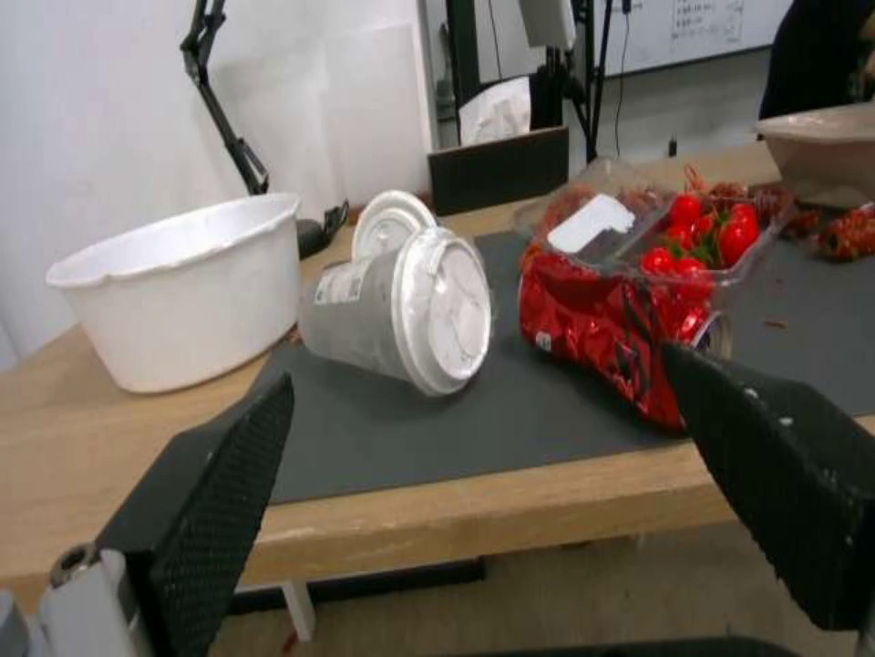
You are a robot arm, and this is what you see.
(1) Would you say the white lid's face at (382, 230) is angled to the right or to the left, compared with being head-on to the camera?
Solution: to the left
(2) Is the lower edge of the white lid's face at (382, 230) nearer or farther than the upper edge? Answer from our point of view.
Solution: nearer
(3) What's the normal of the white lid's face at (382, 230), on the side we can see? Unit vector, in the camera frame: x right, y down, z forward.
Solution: (-0.26, -0.20, -0.94)
